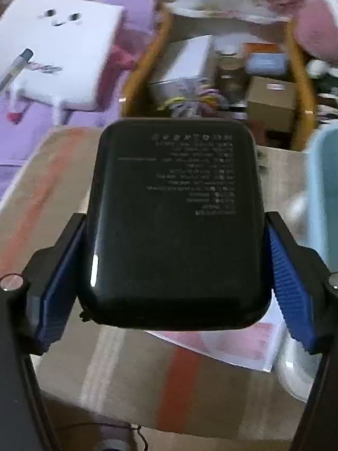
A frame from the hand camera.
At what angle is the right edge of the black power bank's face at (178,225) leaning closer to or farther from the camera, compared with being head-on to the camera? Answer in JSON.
{"direction": "closer", "degrees": 1}
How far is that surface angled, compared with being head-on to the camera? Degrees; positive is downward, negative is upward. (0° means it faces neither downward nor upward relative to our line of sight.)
-16
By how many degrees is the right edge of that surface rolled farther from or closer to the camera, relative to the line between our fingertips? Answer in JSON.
{"direction": "closer", "degrees": 2}
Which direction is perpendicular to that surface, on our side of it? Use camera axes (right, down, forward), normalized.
x=-0.04, y=-0.27, z=-0.96
